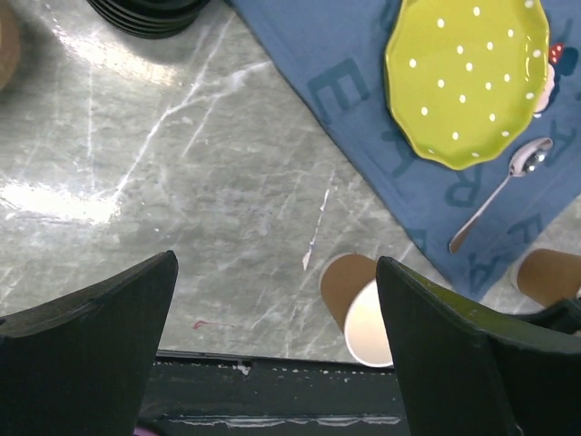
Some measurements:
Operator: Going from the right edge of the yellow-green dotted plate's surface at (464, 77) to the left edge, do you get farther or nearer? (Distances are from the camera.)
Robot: Nearer
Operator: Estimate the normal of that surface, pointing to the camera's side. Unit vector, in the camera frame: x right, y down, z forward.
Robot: x=0.30, y=0.24, z=-0.92
